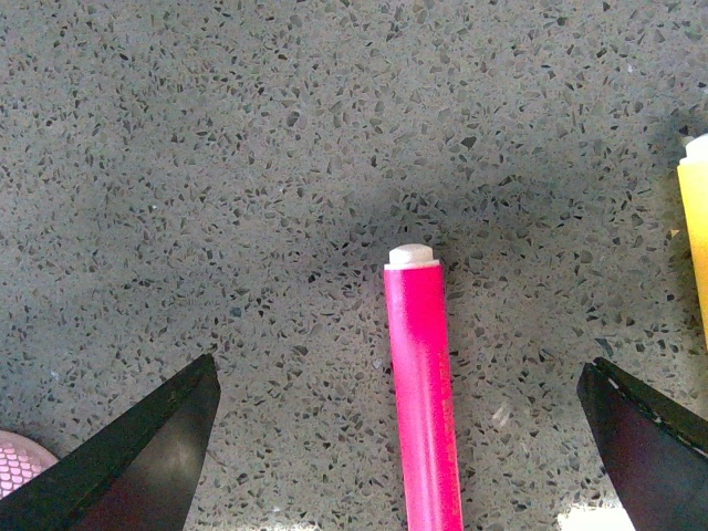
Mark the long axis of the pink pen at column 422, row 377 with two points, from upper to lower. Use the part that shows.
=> column 411, row 244 and column 435, row 530
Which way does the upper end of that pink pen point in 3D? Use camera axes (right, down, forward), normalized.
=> (-0.09, -0.99, -0.05)
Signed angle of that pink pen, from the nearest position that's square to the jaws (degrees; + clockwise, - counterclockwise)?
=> -7
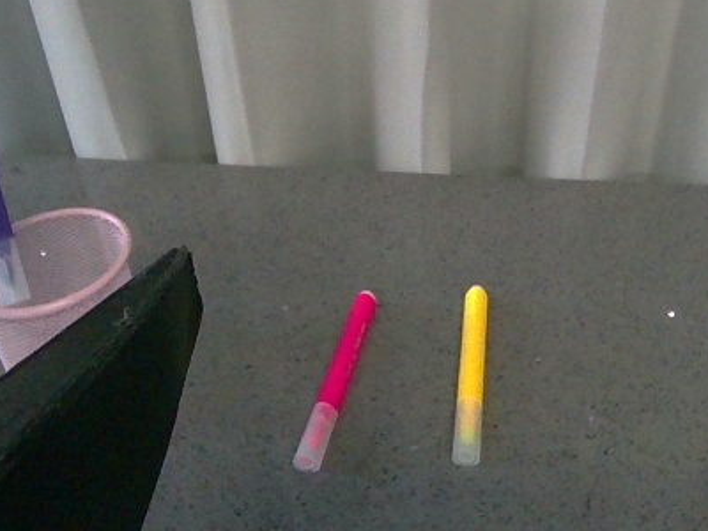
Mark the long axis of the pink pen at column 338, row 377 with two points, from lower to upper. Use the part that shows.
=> column 304, row 471 and column 369, row 292
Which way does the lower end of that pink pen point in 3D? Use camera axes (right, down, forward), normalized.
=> (-0.26, 0.64, -0.72)
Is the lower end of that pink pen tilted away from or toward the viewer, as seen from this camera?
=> Toward
